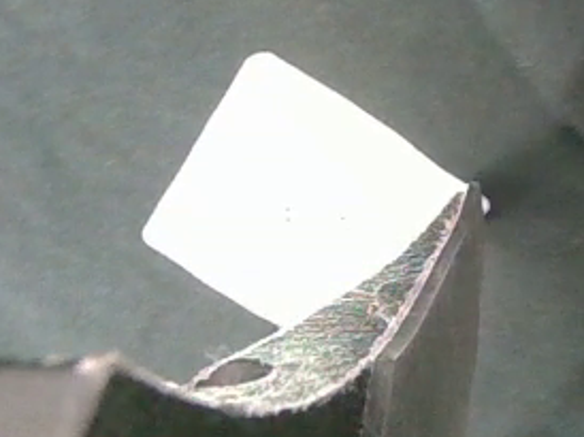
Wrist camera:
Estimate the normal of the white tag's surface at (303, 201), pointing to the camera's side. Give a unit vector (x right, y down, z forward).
x=-0.34, y=0.49, z=-0.80
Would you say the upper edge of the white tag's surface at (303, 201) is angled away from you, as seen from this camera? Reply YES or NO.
NO
